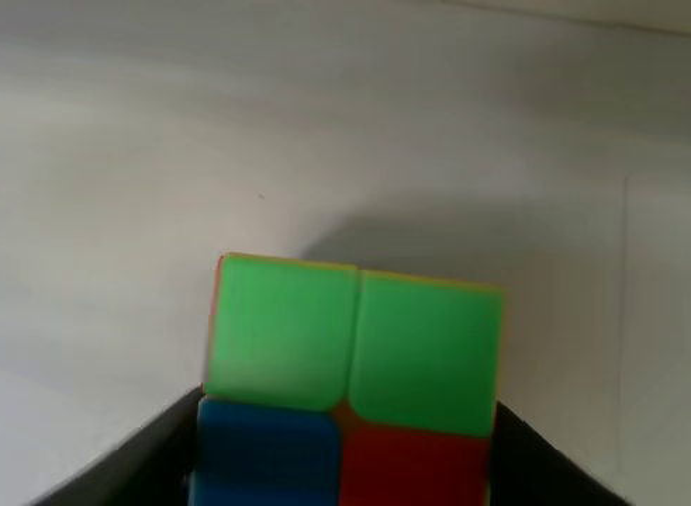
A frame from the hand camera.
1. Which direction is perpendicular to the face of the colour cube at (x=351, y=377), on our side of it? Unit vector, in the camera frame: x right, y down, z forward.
(0.01, -0.10, -0.99)
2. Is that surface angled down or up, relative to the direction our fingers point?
up
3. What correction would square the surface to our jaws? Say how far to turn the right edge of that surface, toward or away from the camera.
0°
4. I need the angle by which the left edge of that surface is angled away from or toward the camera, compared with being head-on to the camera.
toward the camera by 1°
